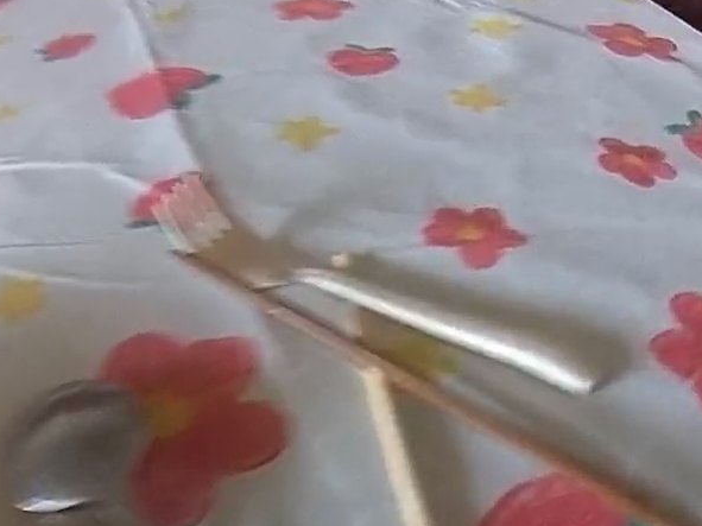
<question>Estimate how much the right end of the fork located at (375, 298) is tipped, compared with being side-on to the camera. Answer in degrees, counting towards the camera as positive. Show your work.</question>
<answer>Ends: right (600, 383); left (148, 221)
Axis, left to right (right, down, forward): (0.88, 0.31, -0.37)
Result: 21</answer>
